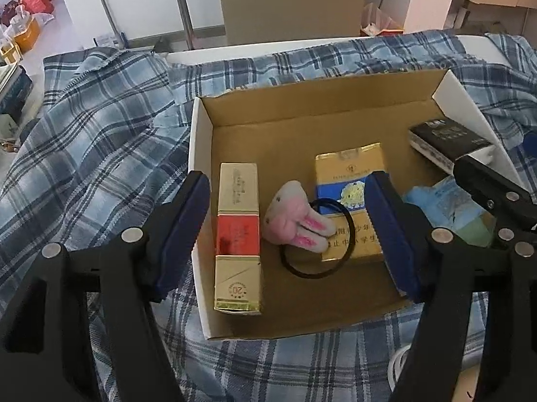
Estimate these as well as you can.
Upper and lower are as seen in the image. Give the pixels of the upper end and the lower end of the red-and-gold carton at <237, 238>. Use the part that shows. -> <239, 162> and <237, 313>
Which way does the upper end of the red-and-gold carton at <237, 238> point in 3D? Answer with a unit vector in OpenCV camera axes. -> x=-0.03, y=-0.90, z=0.43
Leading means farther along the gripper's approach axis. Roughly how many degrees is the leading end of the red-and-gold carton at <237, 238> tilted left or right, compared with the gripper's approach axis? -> Left by 4 degrees.
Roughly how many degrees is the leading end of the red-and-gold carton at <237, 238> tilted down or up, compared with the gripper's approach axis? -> Up by 29 degrees.
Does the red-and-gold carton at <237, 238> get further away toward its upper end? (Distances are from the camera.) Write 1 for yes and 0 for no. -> 1
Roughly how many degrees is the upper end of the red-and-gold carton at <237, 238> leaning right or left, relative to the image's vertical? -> 0 degrees.
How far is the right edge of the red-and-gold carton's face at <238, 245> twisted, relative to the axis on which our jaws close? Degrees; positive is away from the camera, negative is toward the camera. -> 1
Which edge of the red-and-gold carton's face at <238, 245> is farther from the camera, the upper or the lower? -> The upper edge.
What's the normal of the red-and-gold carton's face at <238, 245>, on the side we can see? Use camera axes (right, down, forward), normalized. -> x=-0.02, y=-0.43, z=-0.90
